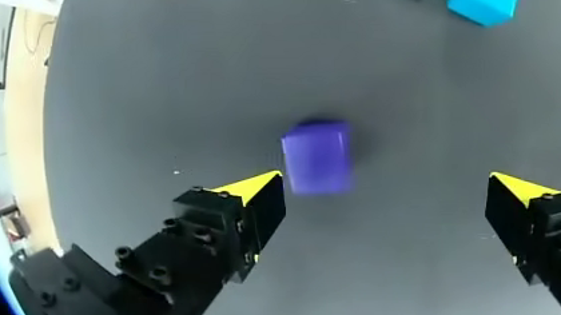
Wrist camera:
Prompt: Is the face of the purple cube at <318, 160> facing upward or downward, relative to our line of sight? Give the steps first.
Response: Normal (right, down, forward): (-0.27, 0.30, -0.91)
Result: downward

